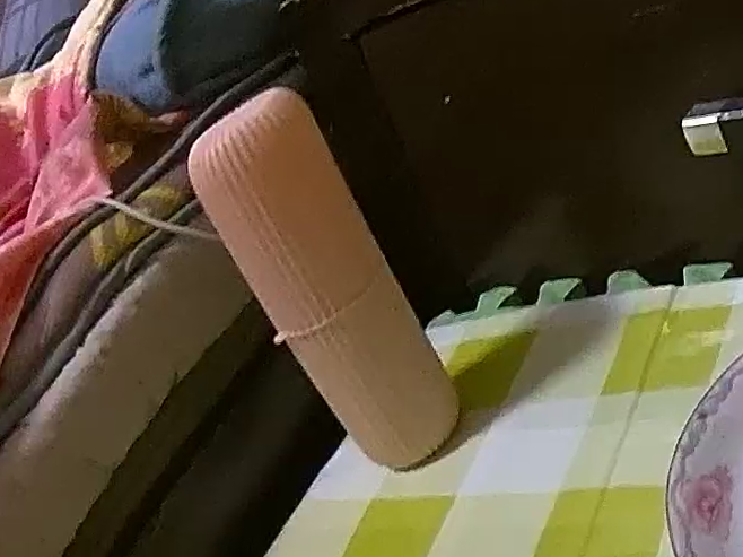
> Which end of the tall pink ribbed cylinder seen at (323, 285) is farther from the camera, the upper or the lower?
Lower.
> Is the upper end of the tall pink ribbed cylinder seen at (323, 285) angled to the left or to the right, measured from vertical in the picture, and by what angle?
Left by 30 deg.
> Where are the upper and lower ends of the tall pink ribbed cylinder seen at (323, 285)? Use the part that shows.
(231, 111) and (429, 455)
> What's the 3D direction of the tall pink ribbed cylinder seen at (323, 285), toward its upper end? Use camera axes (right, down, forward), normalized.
[-0.48, -0.80, -0.37]
